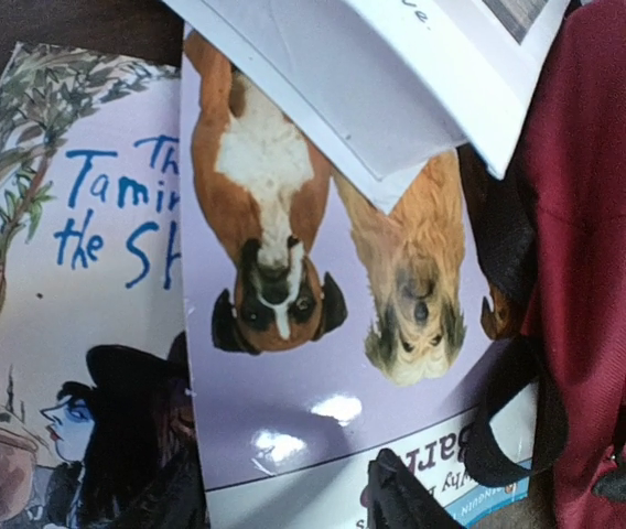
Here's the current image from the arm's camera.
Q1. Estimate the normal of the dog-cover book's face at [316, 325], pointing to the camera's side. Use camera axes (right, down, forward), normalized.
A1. (0.41, -0.08, -0.91)

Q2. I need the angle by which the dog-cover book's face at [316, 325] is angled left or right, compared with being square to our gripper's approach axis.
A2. Right by 23°

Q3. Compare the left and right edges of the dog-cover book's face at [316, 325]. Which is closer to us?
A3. The left edge

